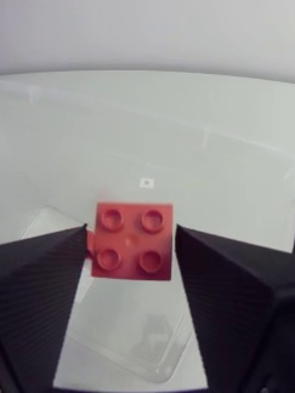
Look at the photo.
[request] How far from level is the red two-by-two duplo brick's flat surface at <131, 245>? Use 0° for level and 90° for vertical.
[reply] 21°
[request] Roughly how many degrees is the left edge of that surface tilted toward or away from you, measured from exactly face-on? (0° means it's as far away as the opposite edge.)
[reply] 3° away from me
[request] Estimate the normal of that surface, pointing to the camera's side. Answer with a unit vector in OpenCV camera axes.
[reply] x=0.01, y=-0.20, z=-0.98
